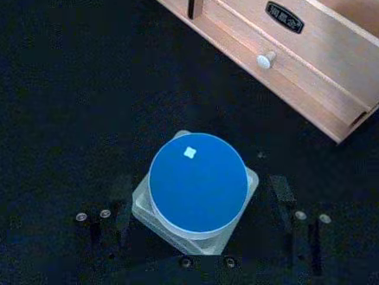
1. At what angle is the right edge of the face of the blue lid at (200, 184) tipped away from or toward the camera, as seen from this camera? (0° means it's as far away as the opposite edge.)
Away by 3°
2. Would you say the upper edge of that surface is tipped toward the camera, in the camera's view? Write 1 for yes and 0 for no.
0
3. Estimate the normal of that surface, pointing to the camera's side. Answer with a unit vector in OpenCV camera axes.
[0.03, -0.41, -0.91]
